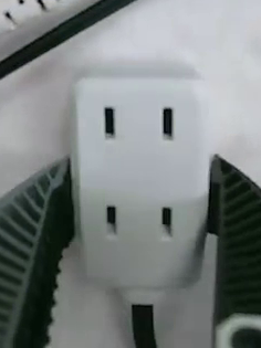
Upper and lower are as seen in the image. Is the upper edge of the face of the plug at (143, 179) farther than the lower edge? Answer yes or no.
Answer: no
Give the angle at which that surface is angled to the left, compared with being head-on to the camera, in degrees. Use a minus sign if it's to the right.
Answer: 4
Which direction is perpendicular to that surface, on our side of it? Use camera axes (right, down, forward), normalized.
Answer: x=-0.08, y=0.40, z=-0.91
